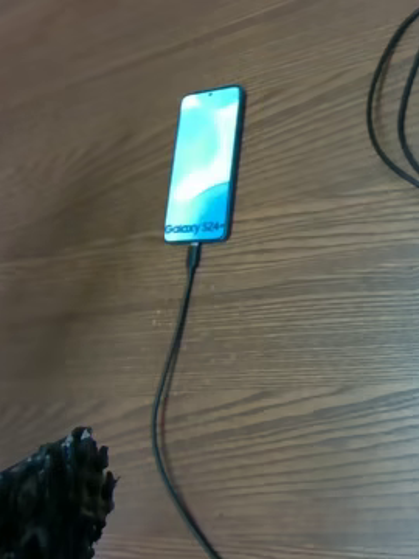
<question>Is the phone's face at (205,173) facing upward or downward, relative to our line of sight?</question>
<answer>upward</answer>
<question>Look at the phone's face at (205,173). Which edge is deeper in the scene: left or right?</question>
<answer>the left edge</answer>
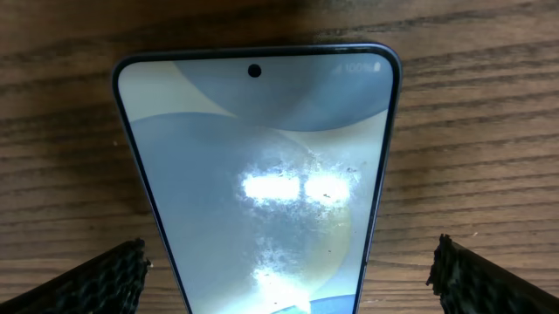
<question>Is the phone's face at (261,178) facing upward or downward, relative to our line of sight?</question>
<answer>downward</answer>
